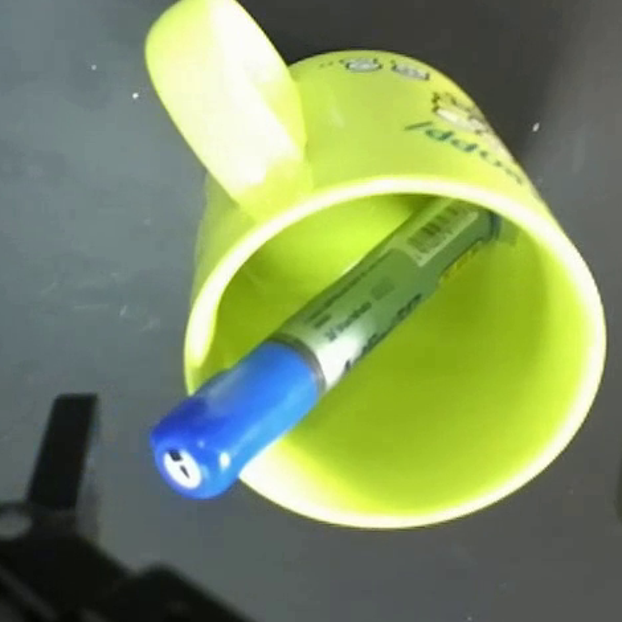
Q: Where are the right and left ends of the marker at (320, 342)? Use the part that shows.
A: (481, 200) and (165, 480)
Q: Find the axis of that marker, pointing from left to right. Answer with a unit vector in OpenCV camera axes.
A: (0.56, -0.47, 0.68)
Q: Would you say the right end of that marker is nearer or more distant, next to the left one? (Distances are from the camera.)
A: more distant
